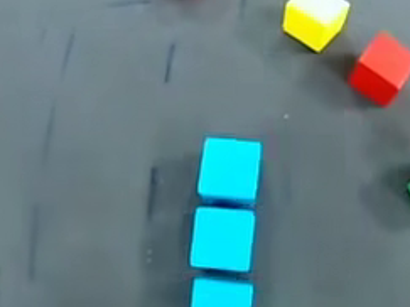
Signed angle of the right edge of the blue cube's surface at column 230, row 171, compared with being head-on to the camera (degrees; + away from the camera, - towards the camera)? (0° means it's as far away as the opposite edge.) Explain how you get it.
Normal (right, down, forward): x=-0.13, y=-0.28, z=-0.95
Result: -4
